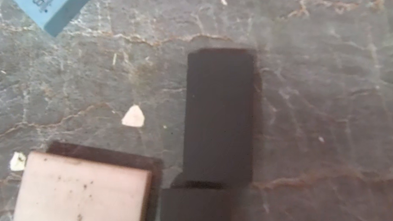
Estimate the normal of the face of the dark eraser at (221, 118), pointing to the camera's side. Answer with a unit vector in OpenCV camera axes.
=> (-0.07, -0.20, -0.98)
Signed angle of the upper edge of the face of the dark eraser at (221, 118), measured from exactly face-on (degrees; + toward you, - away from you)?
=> -10
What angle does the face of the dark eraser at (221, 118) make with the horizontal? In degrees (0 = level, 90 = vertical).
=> 1 degree
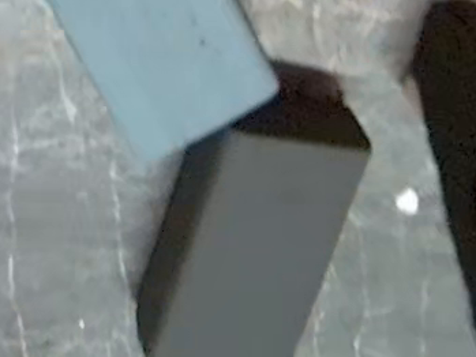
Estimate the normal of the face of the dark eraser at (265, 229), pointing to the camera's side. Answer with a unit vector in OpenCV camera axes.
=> (0.28, 0.70, -0.66)
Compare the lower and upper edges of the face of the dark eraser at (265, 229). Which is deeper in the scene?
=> The lower edge
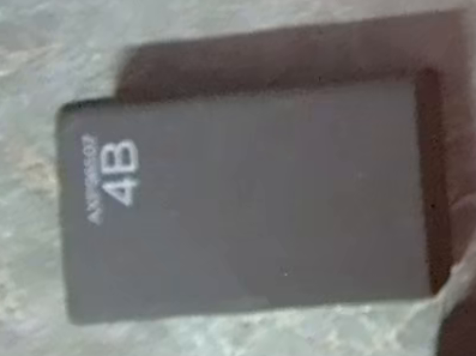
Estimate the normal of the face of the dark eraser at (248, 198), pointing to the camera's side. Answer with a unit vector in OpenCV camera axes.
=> (-0.48, 0.20, -0.85)
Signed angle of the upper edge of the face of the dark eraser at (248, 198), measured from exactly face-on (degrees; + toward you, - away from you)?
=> 14
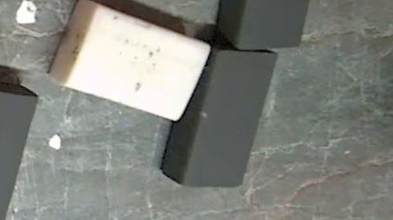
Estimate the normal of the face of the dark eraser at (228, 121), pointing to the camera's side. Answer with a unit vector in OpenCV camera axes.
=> (0.68, 0.35, -0.64)
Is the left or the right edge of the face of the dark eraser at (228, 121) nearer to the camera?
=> The left edge
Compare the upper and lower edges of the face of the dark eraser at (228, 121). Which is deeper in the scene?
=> The lower edge
